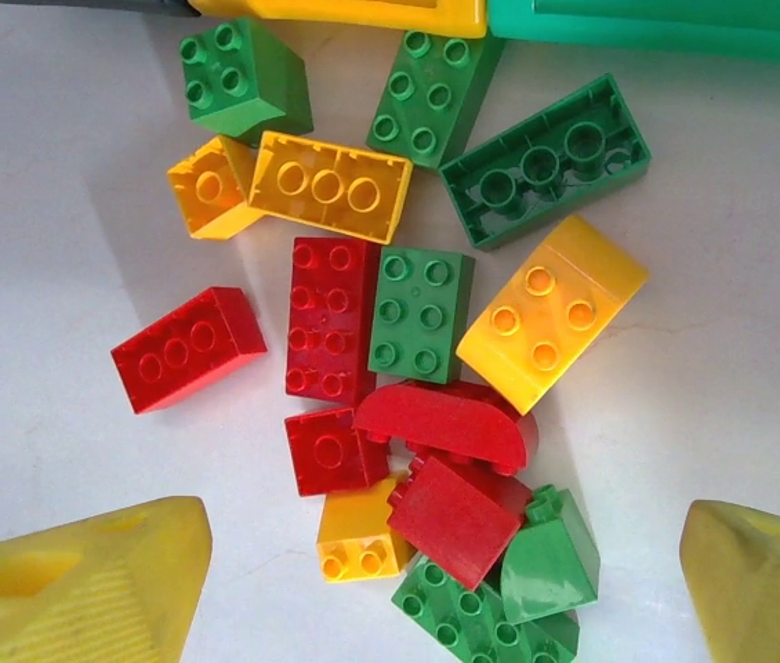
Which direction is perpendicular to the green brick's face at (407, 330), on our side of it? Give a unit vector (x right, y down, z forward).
(-0.38, 0.04, -0.93)
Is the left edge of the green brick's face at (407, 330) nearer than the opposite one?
no
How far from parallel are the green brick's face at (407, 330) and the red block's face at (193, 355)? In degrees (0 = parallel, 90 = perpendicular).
5 degrees
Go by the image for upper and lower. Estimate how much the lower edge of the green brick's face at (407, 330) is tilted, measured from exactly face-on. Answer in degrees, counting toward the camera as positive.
-2
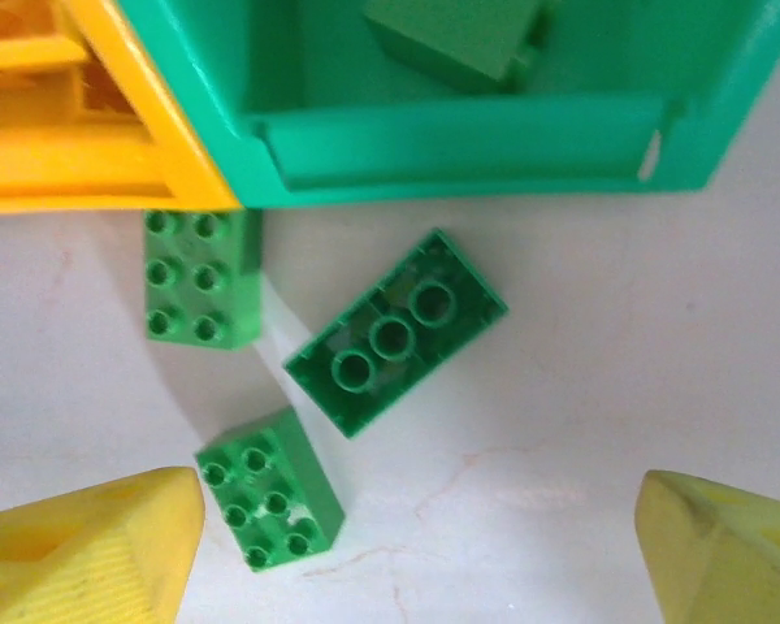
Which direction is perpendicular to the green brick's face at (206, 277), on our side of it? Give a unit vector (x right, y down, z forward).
(-0.19, 0.17, -0.97)
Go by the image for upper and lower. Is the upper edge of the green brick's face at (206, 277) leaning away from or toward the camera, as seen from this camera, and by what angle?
toward by 7 degrees
